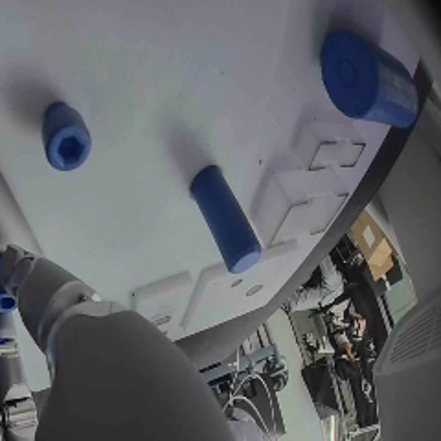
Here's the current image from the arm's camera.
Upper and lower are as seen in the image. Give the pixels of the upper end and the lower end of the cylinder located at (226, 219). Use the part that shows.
(200, 173) and (249, 268)
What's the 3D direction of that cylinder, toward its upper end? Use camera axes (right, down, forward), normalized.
(-0.49, -0.76, 0.42)
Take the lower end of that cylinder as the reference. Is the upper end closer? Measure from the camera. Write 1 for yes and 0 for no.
0
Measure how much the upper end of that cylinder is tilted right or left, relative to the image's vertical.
Left by 27°
